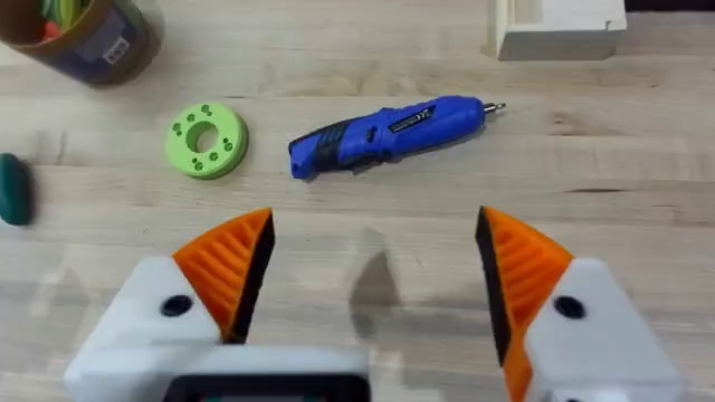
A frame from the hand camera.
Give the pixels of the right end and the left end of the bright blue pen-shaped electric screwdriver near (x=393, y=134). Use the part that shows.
(x=505, y=105) and (x=288, y=161)
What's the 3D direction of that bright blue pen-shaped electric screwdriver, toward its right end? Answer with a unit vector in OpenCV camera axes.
x=0.96, y=-0.23, z=-0.13
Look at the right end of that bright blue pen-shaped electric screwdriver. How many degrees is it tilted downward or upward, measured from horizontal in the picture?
14 degrees up
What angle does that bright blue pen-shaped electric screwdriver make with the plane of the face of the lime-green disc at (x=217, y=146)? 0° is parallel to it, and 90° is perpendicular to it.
2 degrees
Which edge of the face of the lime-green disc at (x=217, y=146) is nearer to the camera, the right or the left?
Right
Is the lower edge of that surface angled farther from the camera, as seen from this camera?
No
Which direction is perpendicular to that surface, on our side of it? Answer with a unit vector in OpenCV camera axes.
x=-0.14, y=-0.24, z=-0.96
